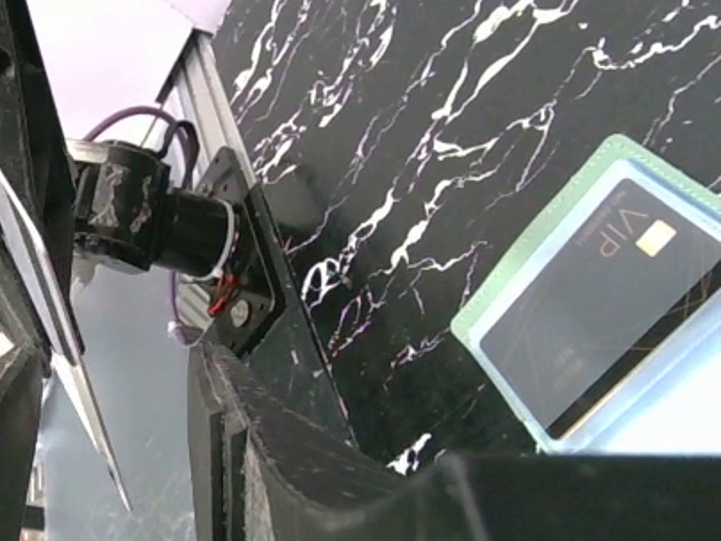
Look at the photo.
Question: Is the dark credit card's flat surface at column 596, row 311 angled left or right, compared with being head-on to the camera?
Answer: left

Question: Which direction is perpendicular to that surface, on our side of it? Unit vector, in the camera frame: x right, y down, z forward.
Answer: [-0.77, -0.25, -0.59]

